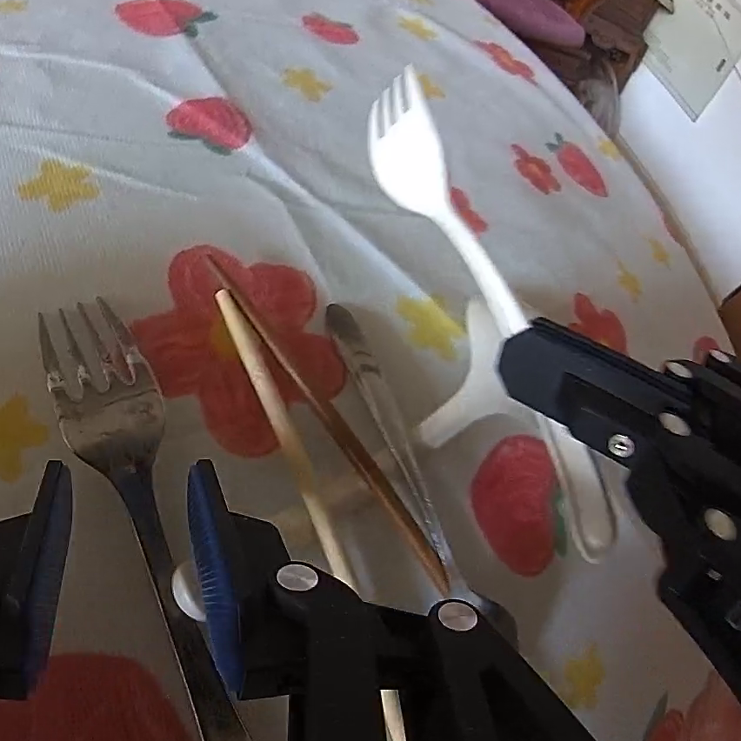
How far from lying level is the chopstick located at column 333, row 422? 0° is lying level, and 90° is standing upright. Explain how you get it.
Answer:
Ends: upper column 203, row 258; lower column 451, row 592
Axis, lower to upper (right, down, forward): (-0.63, -0.78, 0.01)
Up: (0.44, -0.41, -0.80)
Result: 2°.
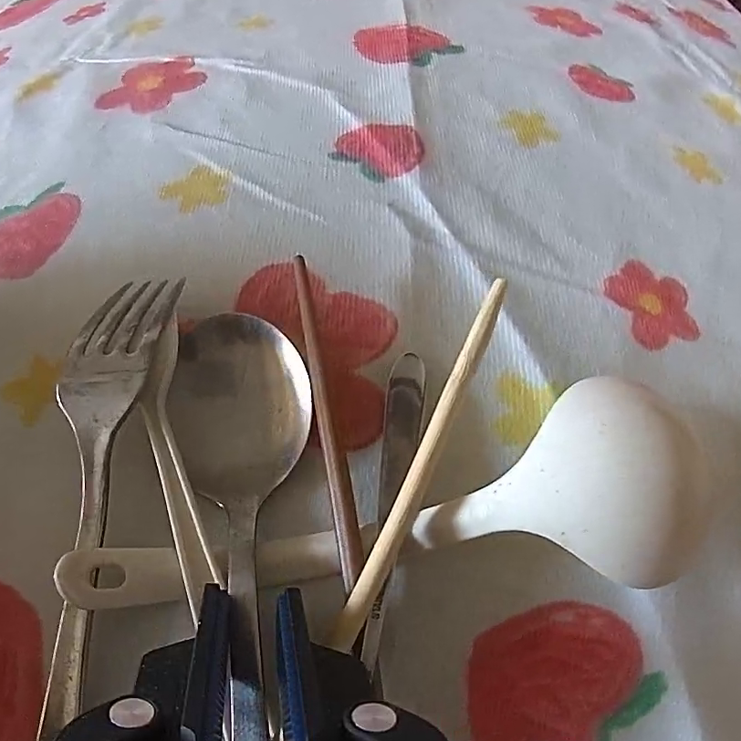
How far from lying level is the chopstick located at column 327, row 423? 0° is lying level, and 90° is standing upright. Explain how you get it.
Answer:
Ends: lower column 357, row 593; upper column 293, row 255
Axis, upper to lower (right, down, forward): (0.20, 0.85, -0.49)
Up: (0.00, -0.50, -0.86)
Result: 0°.
